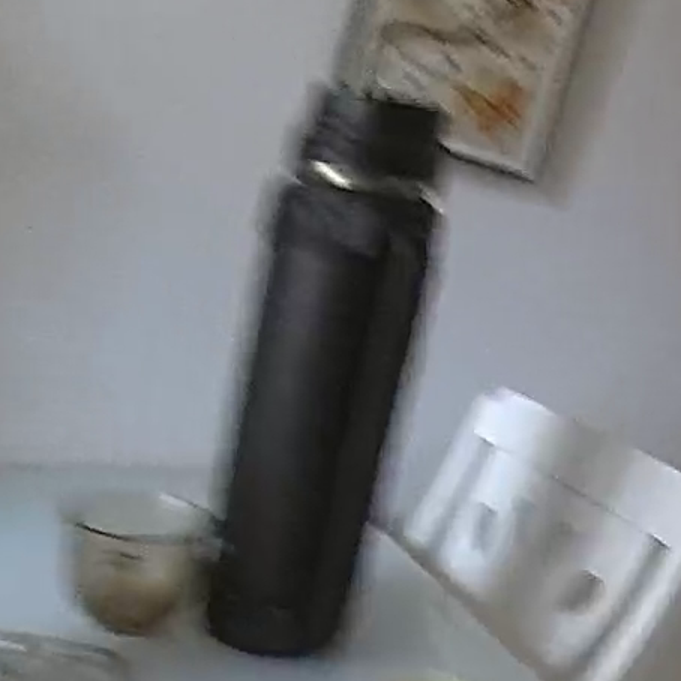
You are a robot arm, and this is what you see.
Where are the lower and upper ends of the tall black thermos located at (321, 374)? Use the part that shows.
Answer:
(264, 658) and (389, 97)
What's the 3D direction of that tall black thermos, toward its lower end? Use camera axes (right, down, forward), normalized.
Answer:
(-0.21, 0.97, 0.08)
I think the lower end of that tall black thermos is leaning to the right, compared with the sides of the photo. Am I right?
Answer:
No.
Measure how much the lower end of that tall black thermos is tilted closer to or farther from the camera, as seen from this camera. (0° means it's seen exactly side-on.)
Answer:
Farther from the camera by 8°.
